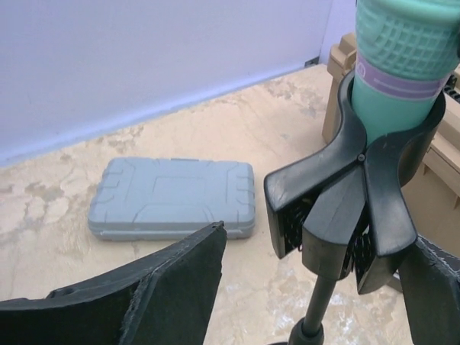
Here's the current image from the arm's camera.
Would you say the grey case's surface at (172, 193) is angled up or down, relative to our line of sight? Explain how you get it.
Normal (right, down, forward): x=0.02, y=-0.71, z=-0.71
Result: up

